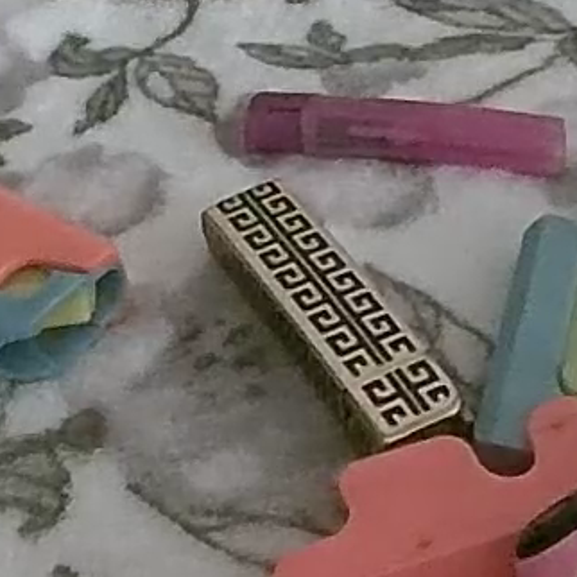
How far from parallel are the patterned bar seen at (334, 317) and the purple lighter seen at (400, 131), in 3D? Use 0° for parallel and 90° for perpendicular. 53°
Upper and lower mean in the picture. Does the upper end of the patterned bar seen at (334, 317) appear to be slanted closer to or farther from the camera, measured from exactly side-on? farther from the camera
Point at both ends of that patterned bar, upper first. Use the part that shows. (225, 194) and (438, 445)
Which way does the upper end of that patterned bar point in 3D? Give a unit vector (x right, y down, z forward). [-0.49, -0.60, 0.63]
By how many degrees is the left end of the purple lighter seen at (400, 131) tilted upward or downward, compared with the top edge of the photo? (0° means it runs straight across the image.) 5° upward
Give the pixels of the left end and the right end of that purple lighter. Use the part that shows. (235, 122) and (564, 150)
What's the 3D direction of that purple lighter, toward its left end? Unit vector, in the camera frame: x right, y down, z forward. [-0.99, -0.06, 0.12]
